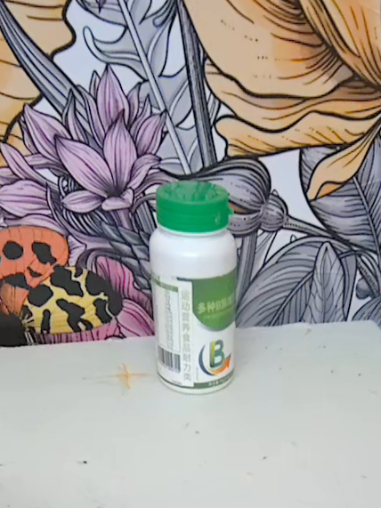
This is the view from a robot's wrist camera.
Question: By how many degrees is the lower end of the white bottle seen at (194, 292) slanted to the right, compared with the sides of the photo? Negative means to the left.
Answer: 3

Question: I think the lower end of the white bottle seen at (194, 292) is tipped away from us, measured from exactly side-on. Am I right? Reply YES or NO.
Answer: YES

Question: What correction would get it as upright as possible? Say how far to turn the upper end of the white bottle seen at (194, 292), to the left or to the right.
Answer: Turn it to the right by 1°

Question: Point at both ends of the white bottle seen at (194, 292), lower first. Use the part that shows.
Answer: (199, 391) and (188, 181)

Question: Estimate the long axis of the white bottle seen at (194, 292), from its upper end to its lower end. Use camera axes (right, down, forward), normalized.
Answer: (0.03, 0.97, 0.23)

